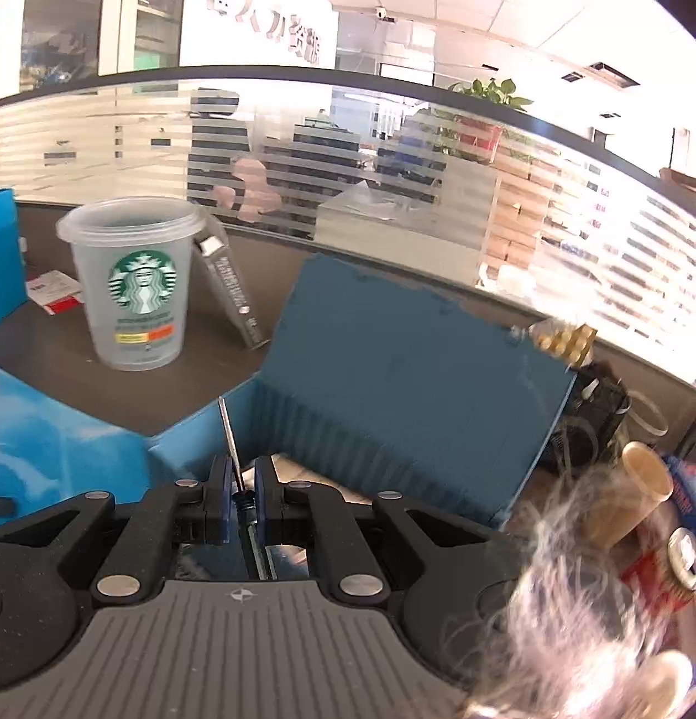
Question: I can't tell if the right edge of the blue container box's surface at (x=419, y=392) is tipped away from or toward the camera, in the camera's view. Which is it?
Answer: toward the camera

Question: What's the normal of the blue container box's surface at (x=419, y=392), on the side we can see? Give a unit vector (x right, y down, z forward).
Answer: x=-0.34, y=-0.04, z=-0.94

